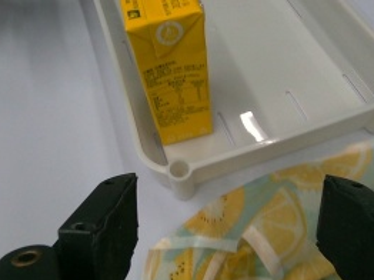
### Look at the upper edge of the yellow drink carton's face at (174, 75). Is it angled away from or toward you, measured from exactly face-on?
Toward me.

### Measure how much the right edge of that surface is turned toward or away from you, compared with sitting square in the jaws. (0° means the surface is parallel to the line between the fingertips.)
Away from me by 15°.

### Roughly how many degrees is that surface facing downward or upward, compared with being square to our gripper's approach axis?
Downward by 42°.

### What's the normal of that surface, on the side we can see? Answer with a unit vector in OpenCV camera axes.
[0.24, 0.78, -0.58]

